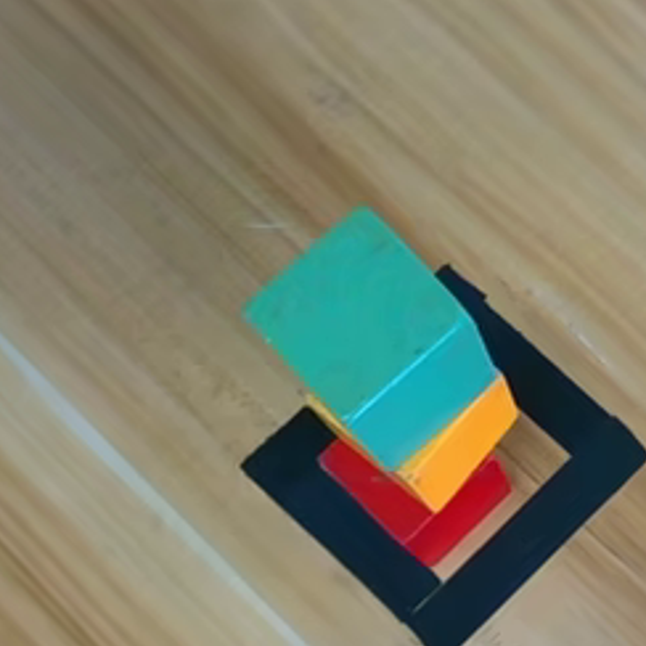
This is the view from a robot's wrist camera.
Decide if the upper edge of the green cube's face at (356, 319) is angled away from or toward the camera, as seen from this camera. away
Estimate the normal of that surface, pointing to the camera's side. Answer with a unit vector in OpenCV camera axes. (-0.30, -0.39, -0.87)
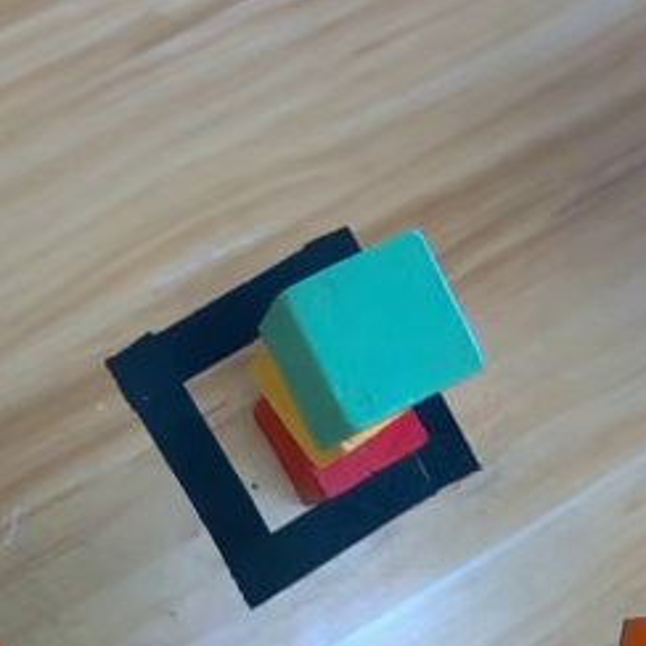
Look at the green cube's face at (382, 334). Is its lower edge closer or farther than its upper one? closer
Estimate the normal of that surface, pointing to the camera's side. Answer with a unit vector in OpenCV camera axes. (0.20, -0.22, -0.95)
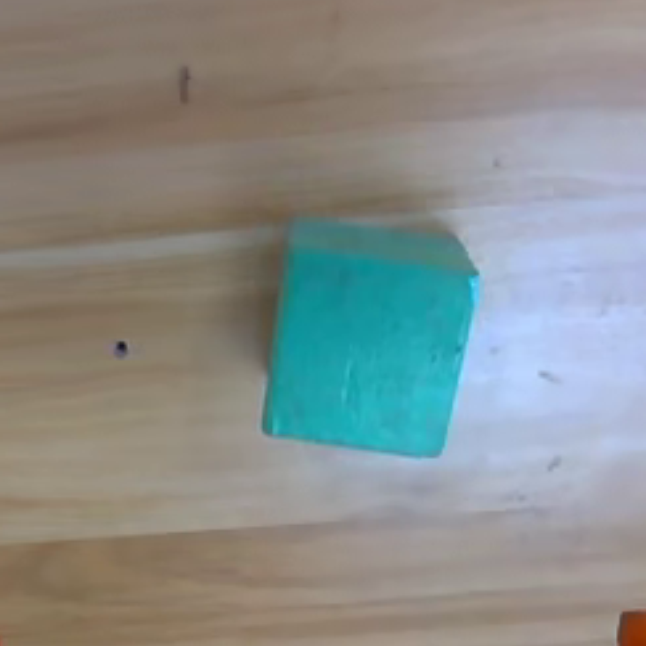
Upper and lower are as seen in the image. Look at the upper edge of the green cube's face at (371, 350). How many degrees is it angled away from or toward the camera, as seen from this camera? toward by 15°
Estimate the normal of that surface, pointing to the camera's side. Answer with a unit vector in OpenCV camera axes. (0.00, 0.24, -0.97)
